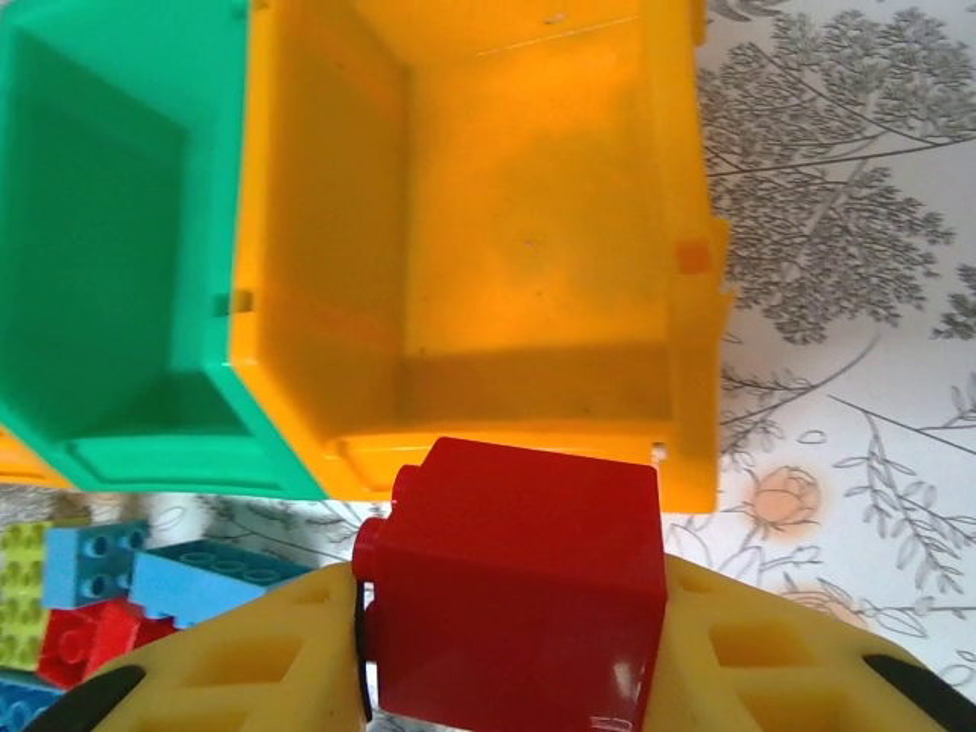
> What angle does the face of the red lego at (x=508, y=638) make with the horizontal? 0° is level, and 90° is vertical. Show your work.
Normal (right, down, forward): [-0.15, 0.25, -0.96]
Up: [-0.36, -0.11, -0.93]
Result: 24 degrees
